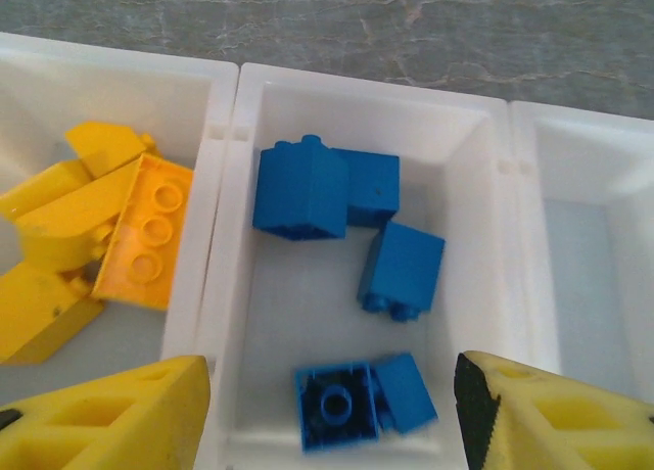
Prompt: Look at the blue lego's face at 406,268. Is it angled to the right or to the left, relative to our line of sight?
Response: Right

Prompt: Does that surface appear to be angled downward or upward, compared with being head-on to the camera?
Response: Up

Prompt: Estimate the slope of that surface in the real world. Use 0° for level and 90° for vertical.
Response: 3°

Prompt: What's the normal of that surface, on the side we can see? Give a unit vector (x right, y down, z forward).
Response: (0.11, -0.25, -0.96)

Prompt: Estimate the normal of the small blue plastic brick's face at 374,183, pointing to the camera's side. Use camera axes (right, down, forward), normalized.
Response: (0.12, -0.29, -0.95)

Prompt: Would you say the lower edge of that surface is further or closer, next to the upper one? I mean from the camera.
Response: Closer

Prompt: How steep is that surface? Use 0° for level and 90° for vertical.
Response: 1°

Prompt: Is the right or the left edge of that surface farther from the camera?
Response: Right

